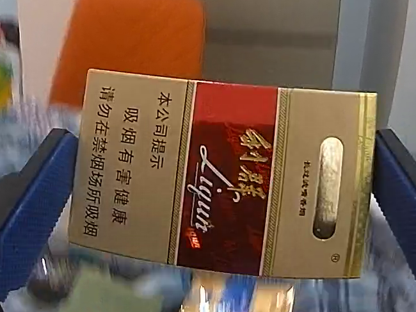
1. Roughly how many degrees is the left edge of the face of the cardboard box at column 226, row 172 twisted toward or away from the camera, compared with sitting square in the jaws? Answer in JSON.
{"direction": "away", "degrees": 5}
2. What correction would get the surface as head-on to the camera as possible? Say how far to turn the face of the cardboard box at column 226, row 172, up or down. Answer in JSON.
{"turn": "up", "degrees": 2}
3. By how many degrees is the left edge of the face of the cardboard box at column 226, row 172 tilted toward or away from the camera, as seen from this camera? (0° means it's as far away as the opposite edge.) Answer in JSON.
{"direction": "away", "degrees": 4}
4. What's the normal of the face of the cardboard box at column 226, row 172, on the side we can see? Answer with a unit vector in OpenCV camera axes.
(-0.12, -0.01, -0.99)
